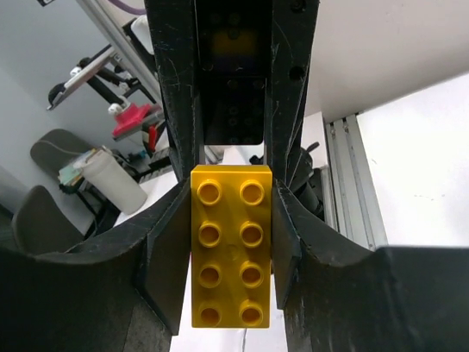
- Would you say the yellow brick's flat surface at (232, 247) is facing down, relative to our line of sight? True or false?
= true
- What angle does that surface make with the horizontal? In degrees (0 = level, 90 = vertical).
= 62°
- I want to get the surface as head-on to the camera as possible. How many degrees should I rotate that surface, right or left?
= turn it right by 2°
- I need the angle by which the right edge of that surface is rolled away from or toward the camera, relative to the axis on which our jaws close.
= away from the camera by 1°
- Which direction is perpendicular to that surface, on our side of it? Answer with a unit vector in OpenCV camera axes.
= (-0.02, 0.09, -1.00)
